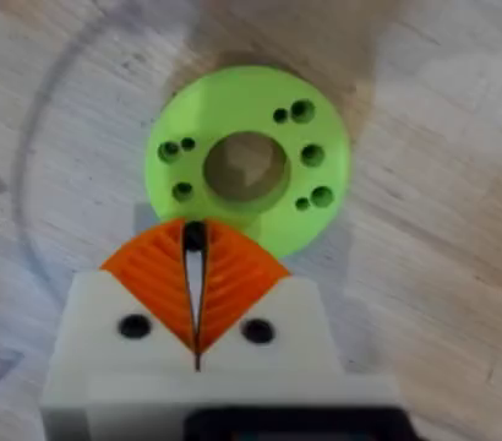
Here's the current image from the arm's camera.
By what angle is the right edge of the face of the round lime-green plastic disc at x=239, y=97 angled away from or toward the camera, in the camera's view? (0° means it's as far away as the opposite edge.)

4° away

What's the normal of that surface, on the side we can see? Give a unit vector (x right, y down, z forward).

[0.09, 0.37, -0.92]

